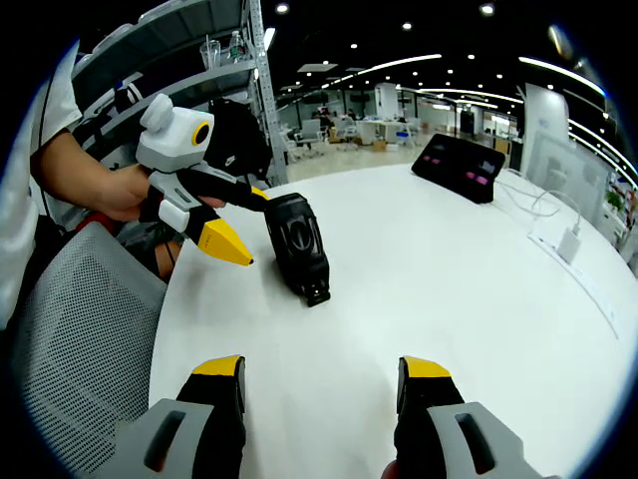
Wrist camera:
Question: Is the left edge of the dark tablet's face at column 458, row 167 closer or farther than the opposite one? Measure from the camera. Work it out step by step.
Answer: Normal (right, down, forward): [-0.81, -0.28, -0.52]
Result: farther

